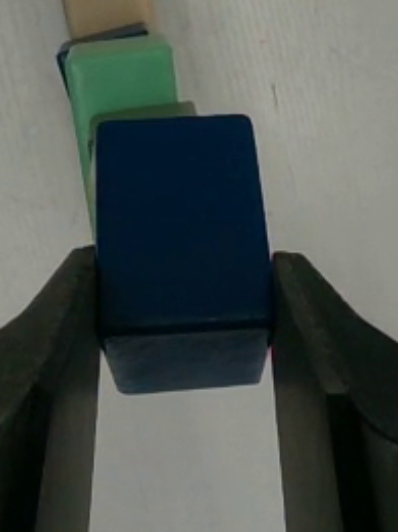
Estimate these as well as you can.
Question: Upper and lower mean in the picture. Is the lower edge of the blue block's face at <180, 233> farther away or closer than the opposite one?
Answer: closer

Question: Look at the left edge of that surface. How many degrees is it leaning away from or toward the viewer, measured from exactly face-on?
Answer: 0 degrees

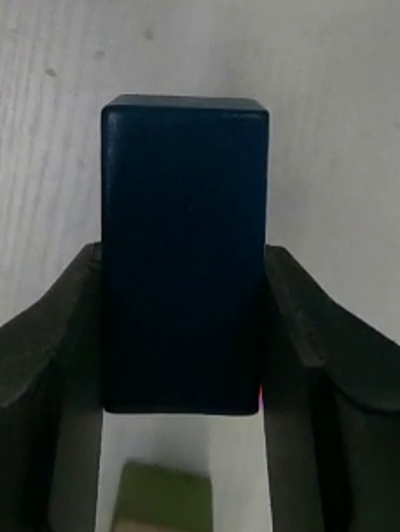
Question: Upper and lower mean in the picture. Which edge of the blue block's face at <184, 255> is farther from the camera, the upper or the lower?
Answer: lower

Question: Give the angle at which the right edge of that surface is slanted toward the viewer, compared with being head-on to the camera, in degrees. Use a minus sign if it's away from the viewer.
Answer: -2

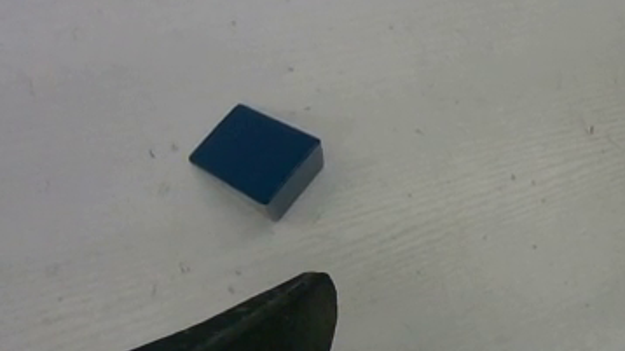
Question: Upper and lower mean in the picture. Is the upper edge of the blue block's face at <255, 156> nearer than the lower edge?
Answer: no

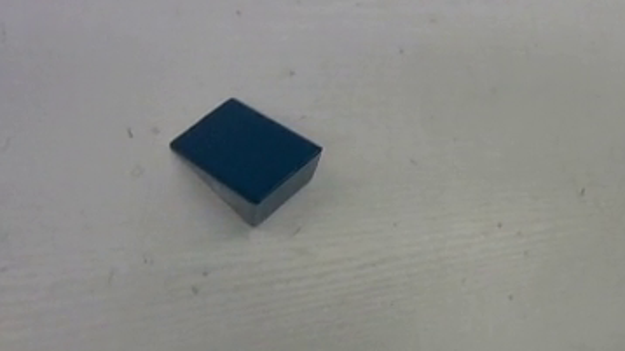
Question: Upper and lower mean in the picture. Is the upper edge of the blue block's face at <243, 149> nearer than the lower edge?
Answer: no

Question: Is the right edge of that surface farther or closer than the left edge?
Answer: closer

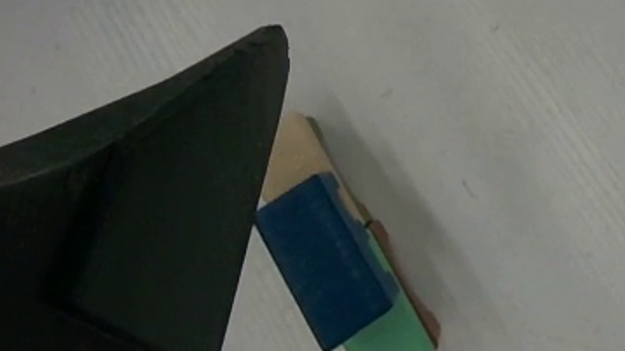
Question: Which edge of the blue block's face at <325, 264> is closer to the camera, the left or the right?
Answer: right

